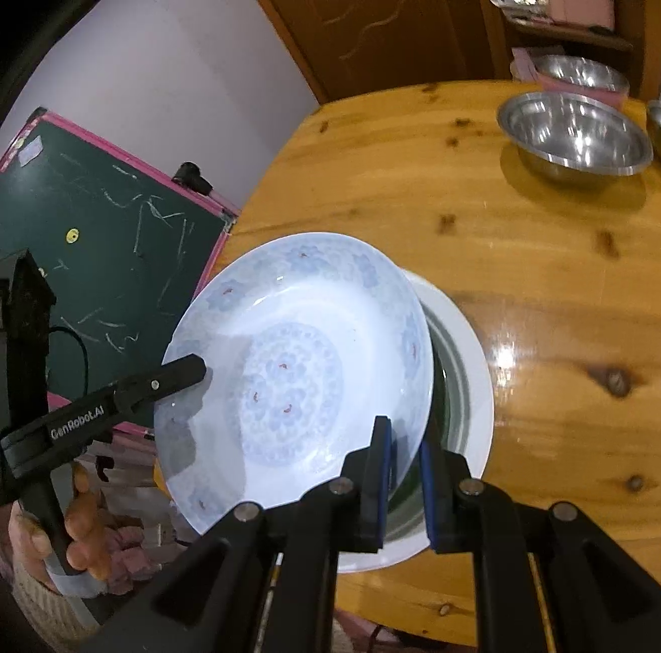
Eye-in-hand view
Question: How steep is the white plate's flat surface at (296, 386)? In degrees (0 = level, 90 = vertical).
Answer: 2°

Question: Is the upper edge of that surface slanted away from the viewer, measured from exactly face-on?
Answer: yes

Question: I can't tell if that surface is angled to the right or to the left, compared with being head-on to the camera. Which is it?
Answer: left

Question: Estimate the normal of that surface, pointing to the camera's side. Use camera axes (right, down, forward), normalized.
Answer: (-0.46, -0.36, -0.81)

